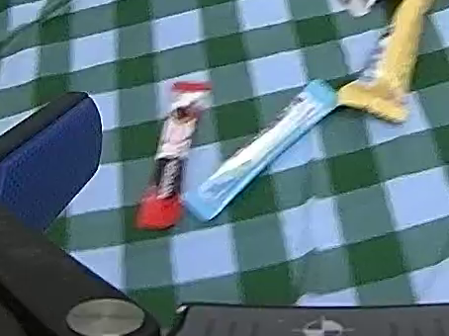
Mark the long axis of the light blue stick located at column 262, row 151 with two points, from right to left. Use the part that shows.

column 331, row 86 and column 192, row 216

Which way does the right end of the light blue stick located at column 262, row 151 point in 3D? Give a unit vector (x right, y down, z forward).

[0.72, -0.67, 0.20]

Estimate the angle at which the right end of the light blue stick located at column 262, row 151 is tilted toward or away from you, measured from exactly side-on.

away from me by 15 deg

